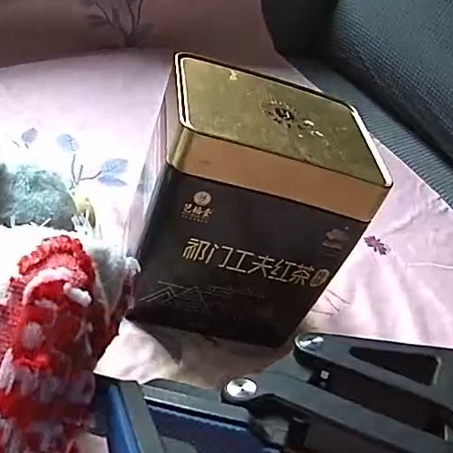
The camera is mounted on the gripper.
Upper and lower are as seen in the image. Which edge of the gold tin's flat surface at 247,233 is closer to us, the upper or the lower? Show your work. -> Normal (right, down, forward): [0.07, 0.65, -0.76]
Result: The upper edge.
